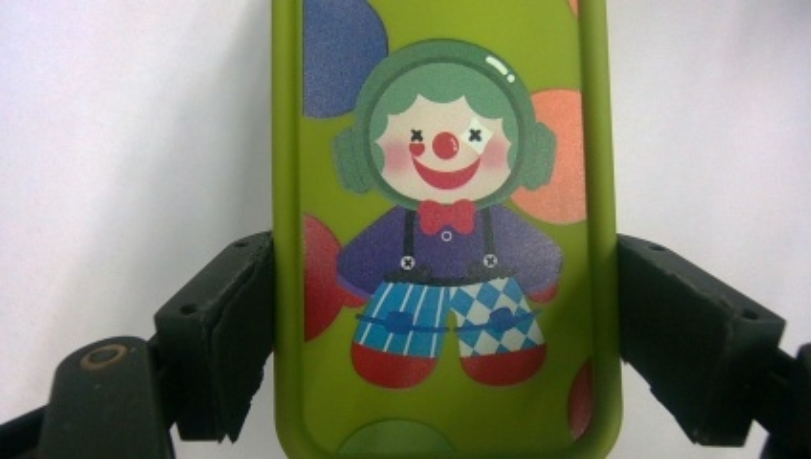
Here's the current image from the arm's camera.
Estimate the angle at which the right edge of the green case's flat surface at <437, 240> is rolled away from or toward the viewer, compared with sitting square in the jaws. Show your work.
Normal (right, down, forward): (0.02, -0.03, -1.00)
Line between the fingertips: (1.00, 0.00, 0.00)
Result: 1 deg away from the viewer.
